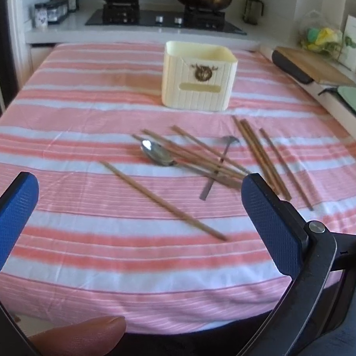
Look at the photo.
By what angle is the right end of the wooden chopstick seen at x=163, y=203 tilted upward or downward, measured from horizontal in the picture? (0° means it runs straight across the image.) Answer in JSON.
{"direction": "down", "degrees": 32}
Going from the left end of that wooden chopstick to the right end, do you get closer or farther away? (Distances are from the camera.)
closer
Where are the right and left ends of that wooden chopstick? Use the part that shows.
x=226, y=240 and x=100, y=160
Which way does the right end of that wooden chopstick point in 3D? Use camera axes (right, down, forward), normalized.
x=0.83, y=0.49, z=-0.29
